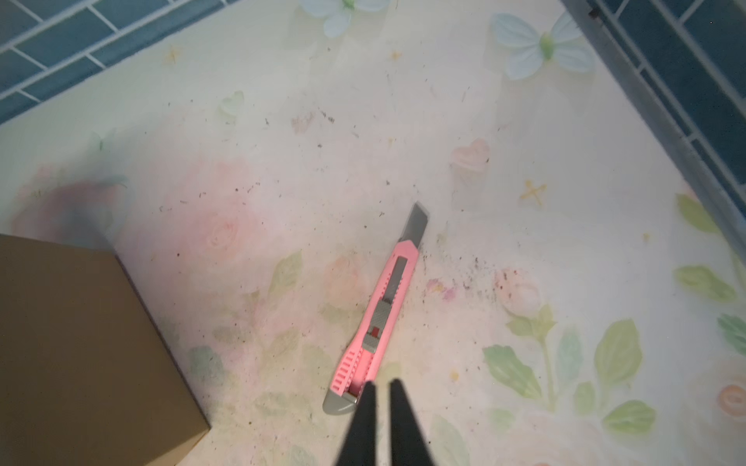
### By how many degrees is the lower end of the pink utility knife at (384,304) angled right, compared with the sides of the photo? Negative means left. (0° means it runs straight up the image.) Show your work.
Ends: lower (336,418); upper (425,206)
Result: -23

